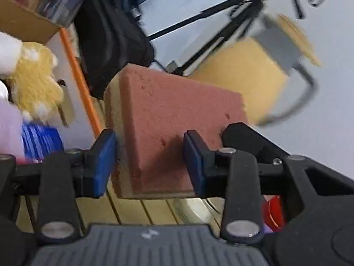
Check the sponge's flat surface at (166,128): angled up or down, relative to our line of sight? Up
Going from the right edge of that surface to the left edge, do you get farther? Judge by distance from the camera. No
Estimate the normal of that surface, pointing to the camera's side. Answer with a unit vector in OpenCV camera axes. (0.58, -0.29, -0.76)
